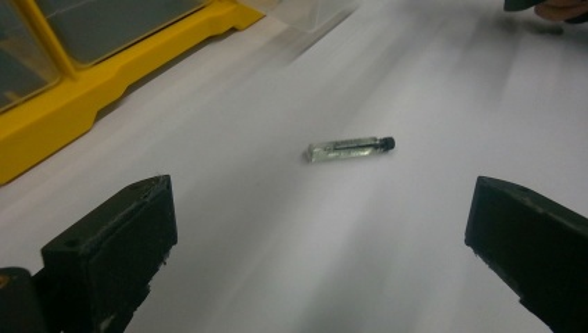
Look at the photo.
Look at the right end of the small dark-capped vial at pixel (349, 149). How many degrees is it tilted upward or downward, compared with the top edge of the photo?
up by 6°
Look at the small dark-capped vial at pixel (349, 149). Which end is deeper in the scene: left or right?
right
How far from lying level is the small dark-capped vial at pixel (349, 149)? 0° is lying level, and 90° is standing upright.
1°
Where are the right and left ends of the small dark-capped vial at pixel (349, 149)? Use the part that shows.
(394, 144) and (306, 153)
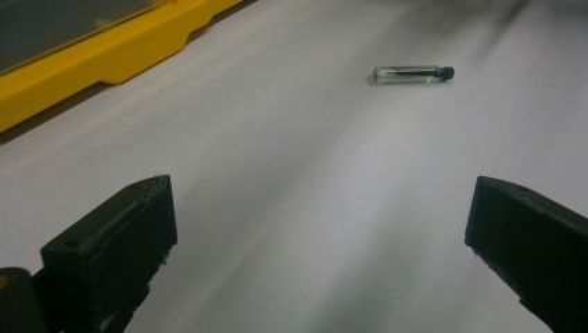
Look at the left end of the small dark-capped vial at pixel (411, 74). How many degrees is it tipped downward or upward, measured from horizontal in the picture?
down by 1°
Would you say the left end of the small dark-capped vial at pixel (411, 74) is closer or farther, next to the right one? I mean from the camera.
closer
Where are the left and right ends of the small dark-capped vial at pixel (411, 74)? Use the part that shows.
(372, 75) and (453, 73)
